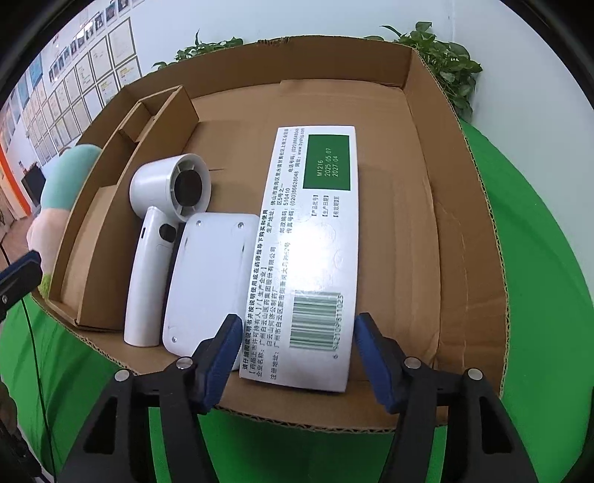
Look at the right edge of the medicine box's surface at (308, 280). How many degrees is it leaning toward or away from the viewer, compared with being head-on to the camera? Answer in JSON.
{"direction": "toward", "degrees": 5}

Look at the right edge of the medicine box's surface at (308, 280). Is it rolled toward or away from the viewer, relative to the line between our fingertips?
toward

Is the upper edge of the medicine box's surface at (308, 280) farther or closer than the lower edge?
farther

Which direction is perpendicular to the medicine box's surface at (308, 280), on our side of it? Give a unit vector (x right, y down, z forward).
[-0.14, -0.38, -0.92]

